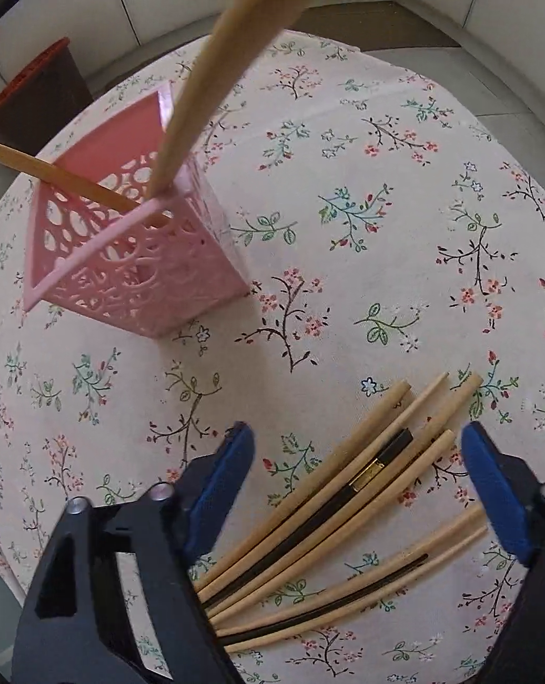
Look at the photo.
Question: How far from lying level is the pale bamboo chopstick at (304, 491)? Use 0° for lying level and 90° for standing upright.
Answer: 0 degrees

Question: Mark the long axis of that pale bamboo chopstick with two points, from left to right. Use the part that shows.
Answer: (195, 589) and (409, 384)

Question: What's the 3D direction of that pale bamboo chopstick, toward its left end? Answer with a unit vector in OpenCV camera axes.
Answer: (-0.71, 0.70, 0.01)

